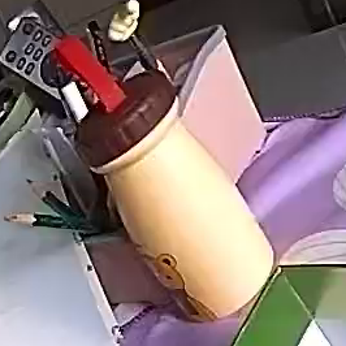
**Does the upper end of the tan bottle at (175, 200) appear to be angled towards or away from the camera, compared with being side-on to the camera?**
towards

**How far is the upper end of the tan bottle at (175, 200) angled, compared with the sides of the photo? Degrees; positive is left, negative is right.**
32

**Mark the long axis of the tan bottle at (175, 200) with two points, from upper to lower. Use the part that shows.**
(110, 92) and (246, 305)

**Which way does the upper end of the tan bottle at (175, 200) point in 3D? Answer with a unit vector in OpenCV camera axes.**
x=-0.53, y=-0.77, z=-0.36

